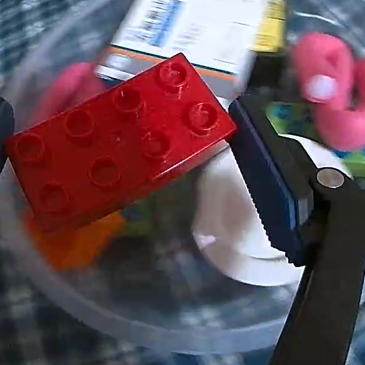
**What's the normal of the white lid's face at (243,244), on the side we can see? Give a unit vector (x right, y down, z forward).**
(-0.09, -0.43, -0.90)

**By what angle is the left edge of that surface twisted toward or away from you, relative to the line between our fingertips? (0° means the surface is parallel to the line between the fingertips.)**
12 degrees away

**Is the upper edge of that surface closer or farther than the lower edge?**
Farther

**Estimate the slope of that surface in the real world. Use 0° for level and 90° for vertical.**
3 degrees

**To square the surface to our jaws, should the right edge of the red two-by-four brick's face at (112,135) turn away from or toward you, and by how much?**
Turn it 1 degree away from me

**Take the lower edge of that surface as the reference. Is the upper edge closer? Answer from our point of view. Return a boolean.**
False

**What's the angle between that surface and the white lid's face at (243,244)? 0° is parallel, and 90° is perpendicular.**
20 degrees

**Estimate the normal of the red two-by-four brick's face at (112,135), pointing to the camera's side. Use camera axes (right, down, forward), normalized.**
(0.12, -0.16, -0.98)

